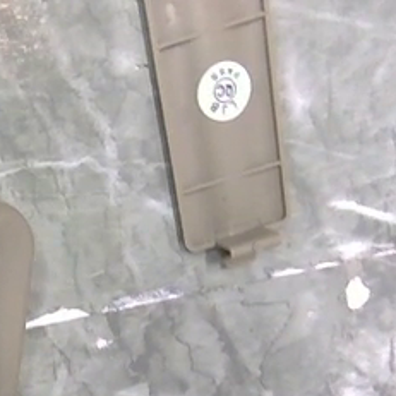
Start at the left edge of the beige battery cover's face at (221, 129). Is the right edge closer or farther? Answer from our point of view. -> farther
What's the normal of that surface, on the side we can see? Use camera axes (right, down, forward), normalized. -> x=0.38, y=0.06, z=-0.92
